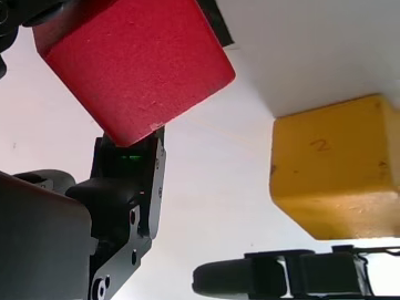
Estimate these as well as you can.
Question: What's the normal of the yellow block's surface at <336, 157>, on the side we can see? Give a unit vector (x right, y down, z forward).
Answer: x=-0.55, y=-0.48, z=-0.68

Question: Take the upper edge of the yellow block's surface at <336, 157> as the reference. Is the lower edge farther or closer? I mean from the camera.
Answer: Closer.

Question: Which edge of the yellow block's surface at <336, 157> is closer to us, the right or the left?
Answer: Right.

